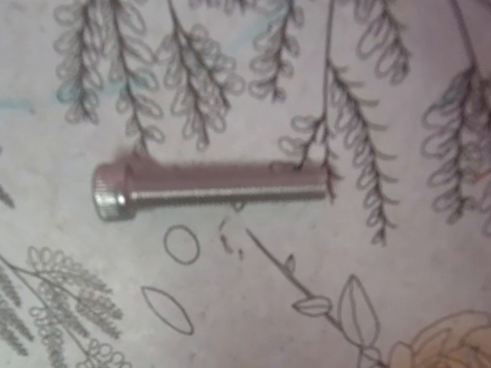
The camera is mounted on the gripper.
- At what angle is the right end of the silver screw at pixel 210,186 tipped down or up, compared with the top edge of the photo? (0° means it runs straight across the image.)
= Up by 1°
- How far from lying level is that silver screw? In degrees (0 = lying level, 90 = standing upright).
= 0°
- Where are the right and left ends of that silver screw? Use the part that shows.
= 326,184 and 91,188
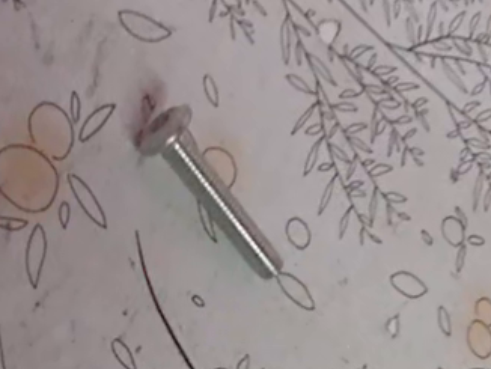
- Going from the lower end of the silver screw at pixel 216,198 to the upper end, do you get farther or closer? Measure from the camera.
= Closer
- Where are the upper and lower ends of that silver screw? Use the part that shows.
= 154,118 and 277,278
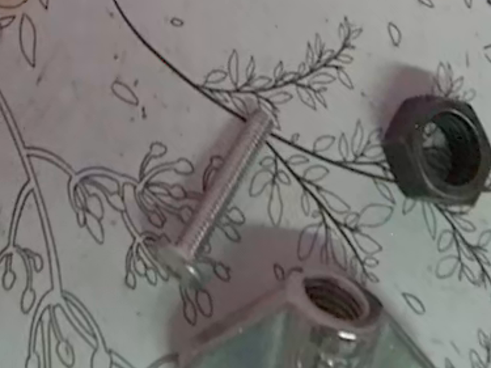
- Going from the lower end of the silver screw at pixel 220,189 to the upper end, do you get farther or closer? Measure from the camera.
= Farther
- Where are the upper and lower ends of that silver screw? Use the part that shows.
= 264,105 and 174,279
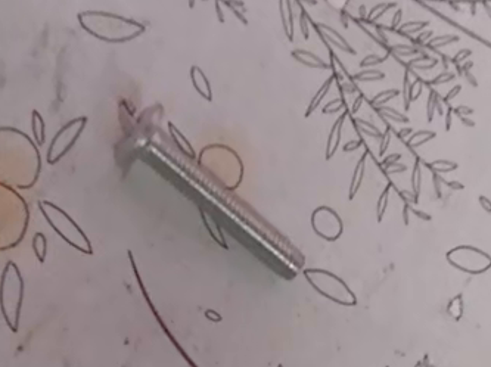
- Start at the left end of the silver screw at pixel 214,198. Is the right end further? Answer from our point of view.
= Yes
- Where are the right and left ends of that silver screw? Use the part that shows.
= 300,273 and 124,120
